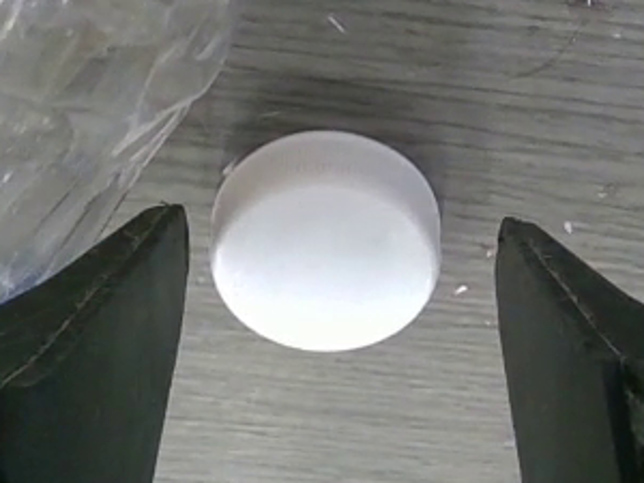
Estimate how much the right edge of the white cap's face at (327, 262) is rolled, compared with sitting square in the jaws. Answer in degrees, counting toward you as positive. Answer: -1
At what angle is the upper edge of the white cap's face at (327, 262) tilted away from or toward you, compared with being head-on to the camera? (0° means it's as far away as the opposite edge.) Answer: toward by 33°
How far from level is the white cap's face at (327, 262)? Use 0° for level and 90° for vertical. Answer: 7°
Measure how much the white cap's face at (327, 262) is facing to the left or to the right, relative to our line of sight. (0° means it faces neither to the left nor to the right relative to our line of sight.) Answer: left by 1°
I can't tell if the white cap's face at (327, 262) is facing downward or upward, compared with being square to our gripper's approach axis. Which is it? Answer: up
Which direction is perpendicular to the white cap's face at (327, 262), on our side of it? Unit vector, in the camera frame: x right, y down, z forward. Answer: x=-0.01, y=0.52, z=-0.86
